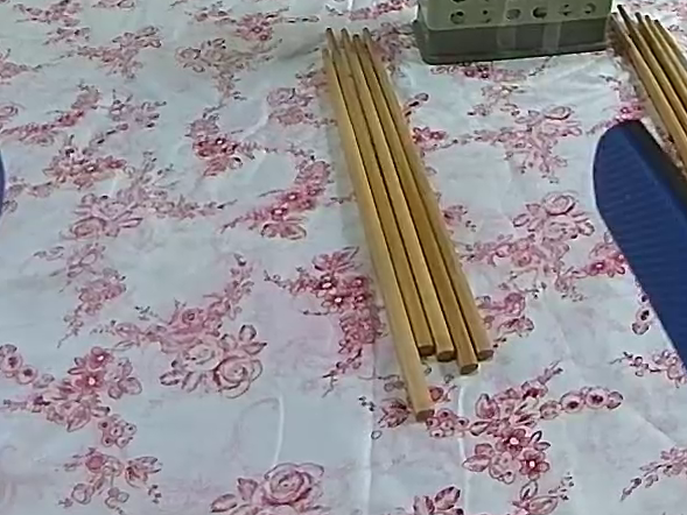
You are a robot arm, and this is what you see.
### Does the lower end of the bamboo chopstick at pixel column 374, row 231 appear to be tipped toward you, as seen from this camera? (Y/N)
Y

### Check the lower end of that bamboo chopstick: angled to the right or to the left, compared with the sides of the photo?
To the right

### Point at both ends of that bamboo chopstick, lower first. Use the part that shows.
column 424, row 421 and column 324, row 37

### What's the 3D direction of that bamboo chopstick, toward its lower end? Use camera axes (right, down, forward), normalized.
(0.14, 0.72, -0.68)

